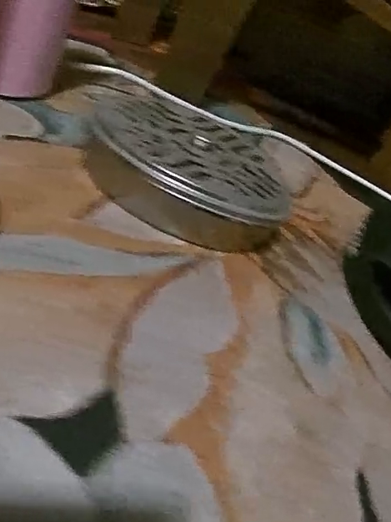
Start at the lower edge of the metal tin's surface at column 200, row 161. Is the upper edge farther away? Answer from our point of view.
Yes.

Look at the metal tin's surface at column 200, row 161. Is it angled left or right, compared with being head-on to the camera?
Right.

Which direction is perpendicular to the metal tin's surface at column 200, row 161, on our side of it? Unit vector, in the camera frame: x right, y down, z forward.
x=0.46, y=-0.69, z=-0.56

